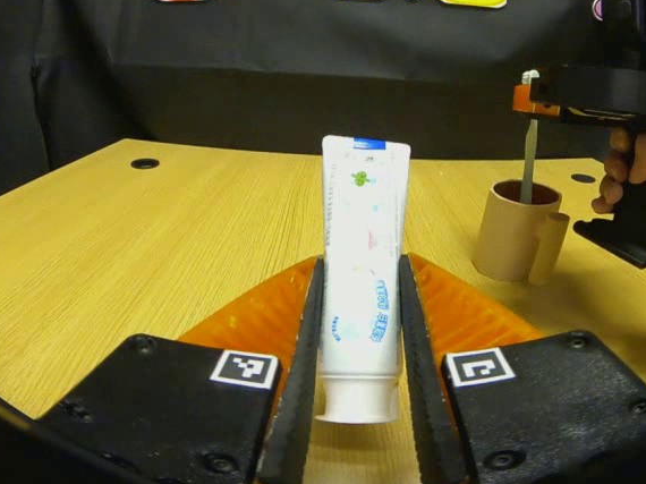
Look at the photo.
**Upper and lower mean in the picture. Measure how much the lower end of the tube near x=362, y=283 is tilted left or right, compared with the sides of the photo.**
left by 3 degrees

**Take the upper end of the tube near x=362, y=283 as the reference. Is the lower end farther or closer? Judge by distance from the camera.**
closer

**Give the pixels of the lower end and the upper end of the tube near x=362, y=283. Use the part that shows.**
x=355, y=423 and x=368, y=137

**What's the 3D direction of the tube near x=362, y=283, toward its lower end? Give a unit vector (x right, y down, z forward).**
(-0.09, 0.96, -0.25)

